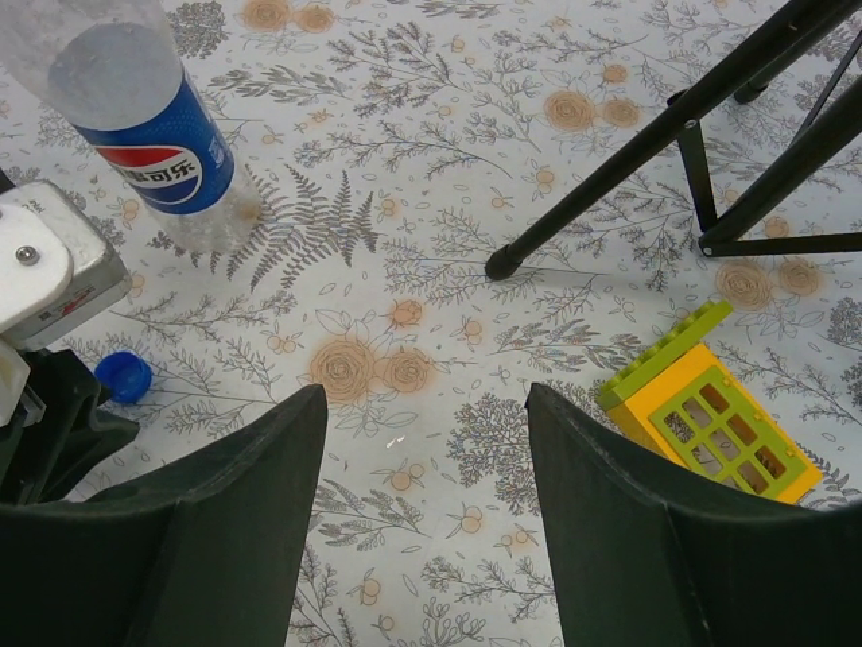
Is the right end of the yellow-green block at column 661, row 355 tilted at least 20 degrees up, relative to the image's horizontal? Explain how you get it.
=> Ends: right column 726, row 301; left column 600, row 405
Result: Yes
